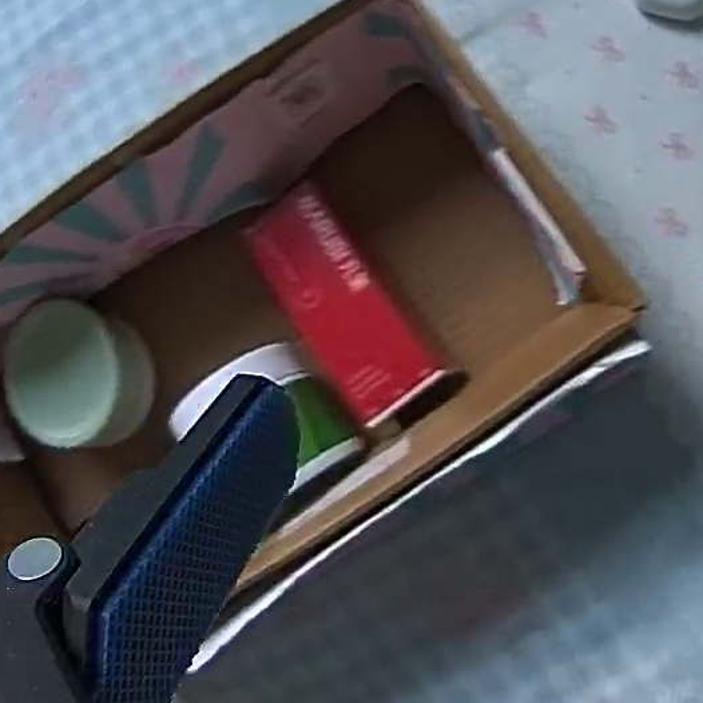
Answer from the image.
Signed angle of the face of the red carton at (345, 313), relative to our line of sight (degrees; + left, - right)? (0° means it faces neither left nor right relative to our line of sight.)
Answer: 19
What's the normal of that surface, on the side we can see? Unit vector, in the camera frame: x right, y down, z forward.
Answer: [-0.32, 0.00, -0.95]
